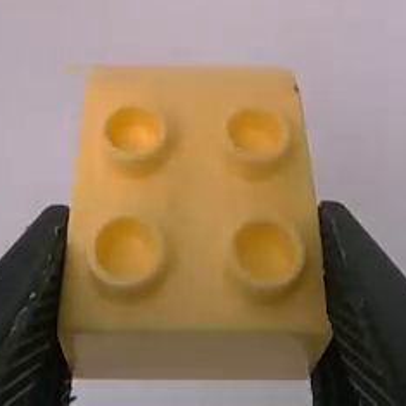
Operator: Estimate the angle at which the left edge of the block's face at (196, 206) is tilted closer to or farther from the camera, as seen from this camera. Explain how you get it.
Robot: Normal (right, down, forward): x=0.00, y=-0.34, z=-0.94
Result: 1° farther from the camera.
